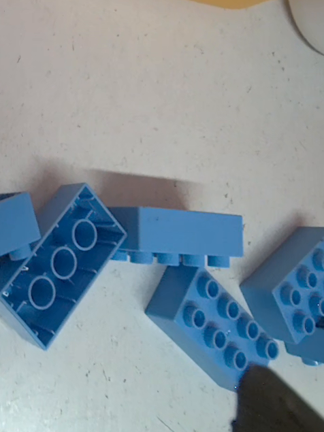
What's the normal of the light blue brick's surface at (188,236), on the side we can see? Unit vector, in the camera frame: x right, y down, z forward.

[0.70, 0.00, -0.71]

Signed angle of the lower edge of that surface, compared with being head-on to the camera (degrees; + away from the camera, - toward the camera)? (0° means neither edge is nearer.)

3

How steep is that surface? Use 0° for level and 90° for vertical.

1 degree

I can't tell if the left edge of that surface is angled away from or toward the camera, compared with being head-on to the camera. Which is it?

toward

